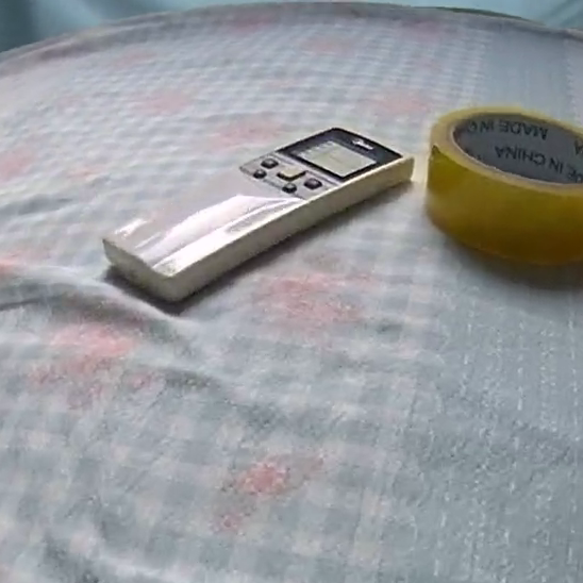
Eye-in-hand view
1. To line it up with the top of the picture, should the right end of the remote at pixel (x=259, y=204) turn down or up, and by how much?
Turn it 26 degrees down.
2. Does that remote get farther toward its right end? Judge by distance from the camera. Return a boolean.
True
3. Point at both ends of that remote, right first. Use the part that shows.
(x=405, y=142) and (x=120, y=281)
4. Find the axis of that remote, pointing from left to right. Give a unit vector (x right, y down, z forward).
x=0.73, y=-0.46, z=0.51
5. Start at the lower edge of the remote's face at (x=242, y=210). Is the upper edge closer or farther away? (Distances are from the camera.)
Farther away.
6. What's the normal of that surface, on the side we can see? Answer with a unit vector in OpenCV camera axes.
x=-0.02, y=-0.76, z=-0.65
